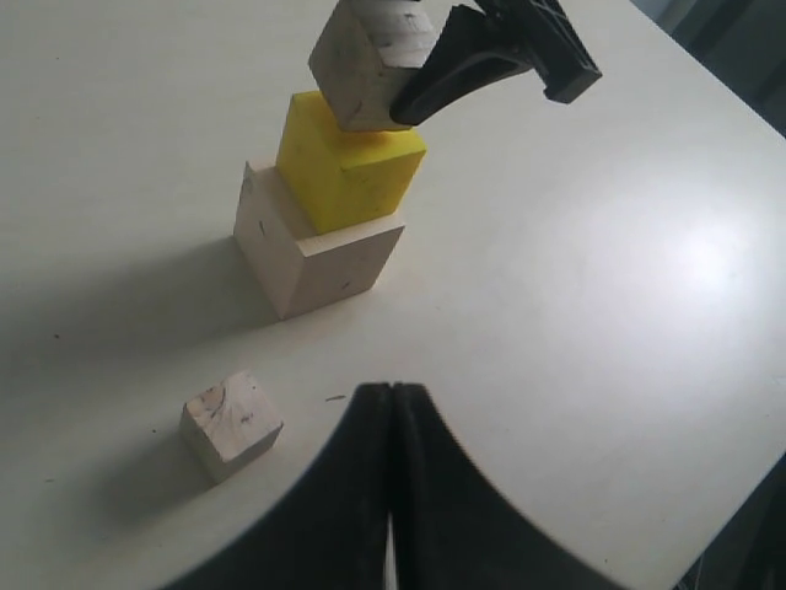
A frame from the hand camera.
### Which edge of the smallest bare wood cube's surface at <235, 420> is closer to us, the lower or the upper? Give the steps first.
Normal (right, down, forward): (0.33, -0.53, -0.78)
Result: The lower edge.

